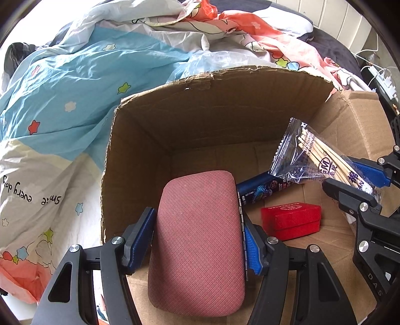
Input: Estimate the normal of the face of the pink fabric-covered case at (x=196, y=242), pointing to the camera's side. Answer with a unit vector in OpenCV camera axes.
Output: [-0.28, -0.54, -0.79]
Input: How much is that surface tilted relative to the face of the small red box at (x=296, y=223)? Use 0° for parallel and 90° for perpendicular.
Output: 27°
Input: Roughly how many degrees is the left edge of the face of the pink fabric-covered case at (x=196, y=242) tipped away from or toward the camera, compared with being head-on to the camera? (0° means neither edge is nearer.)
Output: away from the camera by 17°
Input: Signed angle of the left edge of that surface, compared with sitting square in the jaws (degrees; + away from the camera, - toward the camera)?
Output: 19
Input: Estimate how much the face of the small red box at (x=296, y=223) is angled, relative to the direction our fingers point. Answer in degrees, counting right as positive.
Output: -10
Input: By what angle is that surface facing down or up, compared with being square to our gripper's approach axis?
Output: up by 21°
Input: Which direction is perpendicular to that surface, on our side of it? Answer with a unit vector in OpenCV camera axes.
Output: [-0.12, -0.15, -0.98]
